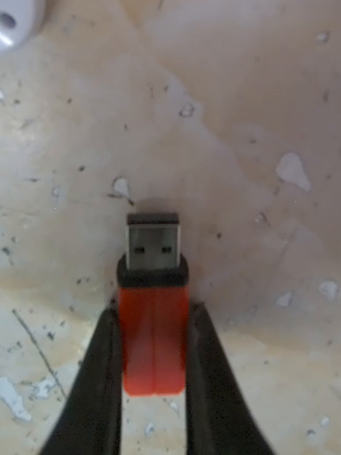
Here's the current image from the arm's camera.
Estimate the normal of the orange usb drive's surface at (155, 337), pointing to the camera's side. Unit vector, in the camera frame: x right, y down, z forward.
x=0.08, y=0.56, z=-0.83
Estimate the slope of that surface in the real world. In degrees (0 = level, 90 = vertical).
5°.
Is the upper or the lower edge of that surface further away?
The lower edge.
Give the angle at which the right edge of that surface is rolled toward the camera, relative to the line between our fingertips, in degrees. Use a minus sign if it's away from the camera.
-2
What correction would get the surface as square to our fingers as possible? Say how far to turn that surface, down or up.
Turn it 8° down.
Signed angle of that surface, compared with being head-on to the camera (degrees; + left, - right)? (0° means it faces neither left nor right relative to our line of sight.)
-3
